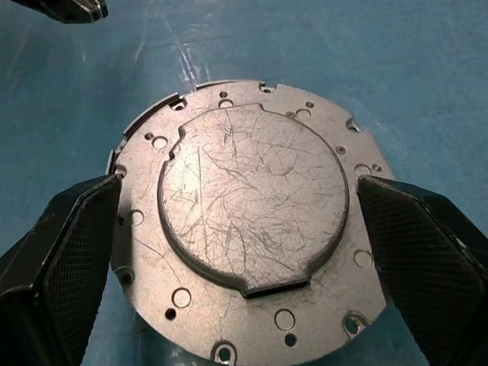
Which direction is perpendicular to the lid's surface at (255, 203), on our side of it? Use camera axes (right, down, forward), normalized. (0.05, -0.47, -0.88)
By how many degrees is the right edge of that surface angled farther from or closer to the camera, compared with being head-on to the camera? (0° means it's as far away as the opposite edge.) 5° farther
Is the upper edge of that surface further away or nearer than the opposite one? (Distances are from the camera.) Further away
